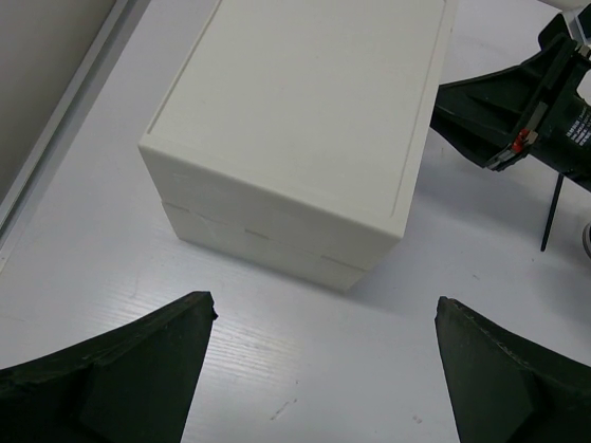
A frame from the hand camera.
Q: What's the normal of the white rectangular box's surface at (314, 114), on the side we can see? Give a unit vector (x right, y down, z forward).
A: [0.11, -0.37, -0.92]
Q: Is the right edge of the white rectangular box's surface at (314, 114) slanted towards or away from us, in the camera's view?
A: away
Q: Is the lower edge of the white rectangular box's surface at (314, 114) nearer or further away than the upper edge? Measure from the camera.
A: nearer
